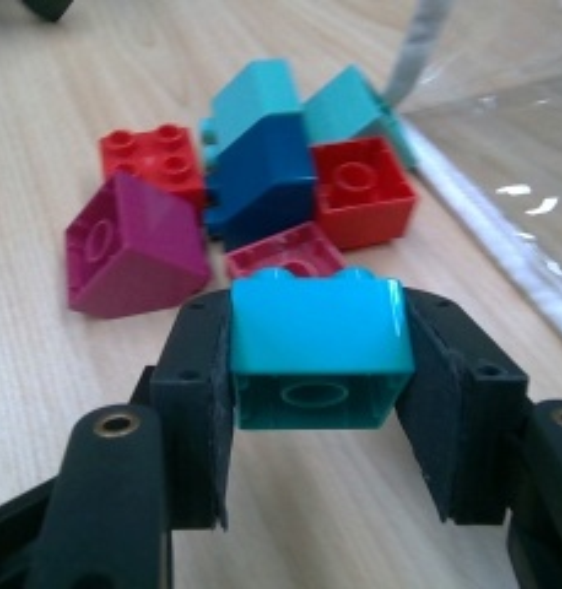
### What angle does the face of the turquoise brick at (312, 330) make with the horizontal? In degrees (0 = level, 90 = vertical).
6°.

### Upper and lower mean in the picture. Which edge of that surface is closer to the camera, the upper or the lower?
The lower edge.

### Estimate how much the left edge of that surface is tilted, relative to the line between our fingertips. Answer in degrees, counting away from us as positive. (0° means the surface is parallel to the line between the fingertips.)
3

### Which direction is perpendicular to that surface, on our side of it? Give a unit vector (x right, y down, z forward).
(-0.02, -0.52, -0.86)

